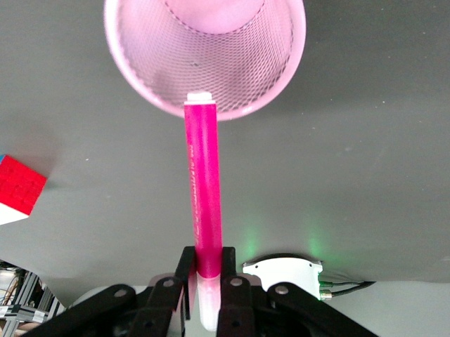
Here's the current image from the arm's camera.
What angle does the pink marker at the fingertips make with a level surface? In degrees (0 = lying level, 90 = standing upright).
32 deg
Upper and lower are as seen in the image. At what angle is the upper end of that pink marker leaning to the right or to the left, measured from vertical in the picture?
left by 3 deg
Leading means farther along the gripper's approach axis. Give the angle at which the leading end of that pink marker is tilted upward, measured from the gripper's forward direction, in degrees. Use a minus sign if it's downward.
-74
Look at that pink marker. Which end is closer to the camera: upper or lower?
upper
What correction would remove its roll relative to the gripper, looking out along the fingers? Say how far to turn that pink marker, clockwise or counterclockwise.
0 deg
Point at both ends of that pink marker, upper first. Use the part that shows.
(199,92) and (211,330)
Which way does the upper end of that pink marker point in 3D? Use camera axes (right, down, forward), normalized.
(-0.02, -0.94, -0.34)
